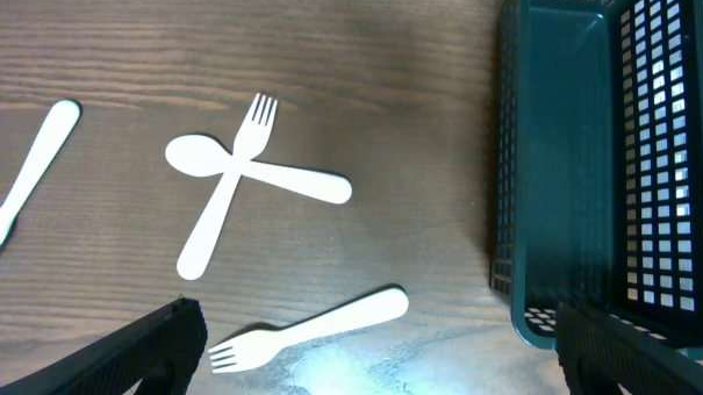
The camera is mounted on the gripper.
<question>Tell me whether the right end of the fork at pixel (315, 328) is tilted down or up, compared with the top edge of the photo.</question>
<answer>Up.</answer>
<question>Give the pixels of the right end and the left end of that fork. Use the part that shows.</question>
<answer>(407, 297) and (210, 363)</answer>
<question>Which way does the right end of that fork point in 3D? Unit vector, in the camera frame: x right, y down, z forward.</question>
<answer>(0.95, -0.30, 0.01)</answer>
